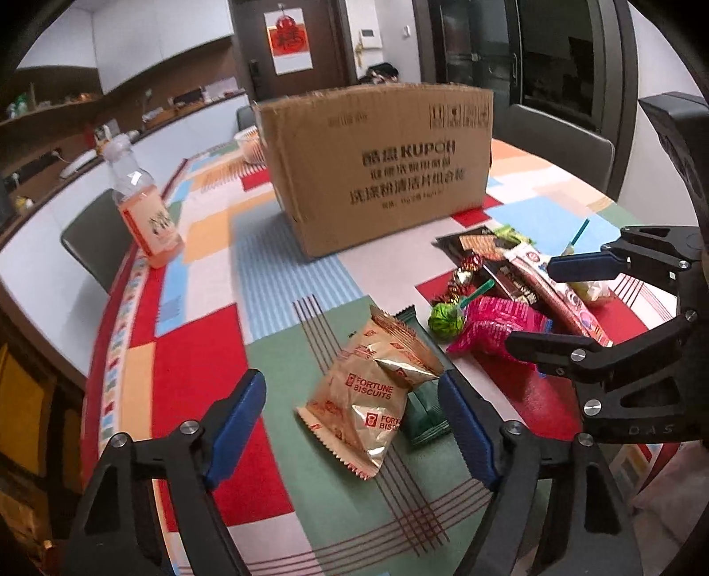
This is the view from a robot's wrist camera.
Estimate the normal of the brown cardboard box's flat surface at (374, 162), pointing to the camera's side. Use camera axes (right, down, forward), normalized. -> [0.39, 0.62, -0.69]
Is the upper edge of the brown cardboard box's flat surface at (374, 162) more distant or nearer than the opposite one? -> nearer
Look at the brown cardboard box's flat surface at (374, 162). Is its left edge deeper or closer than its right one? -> closer
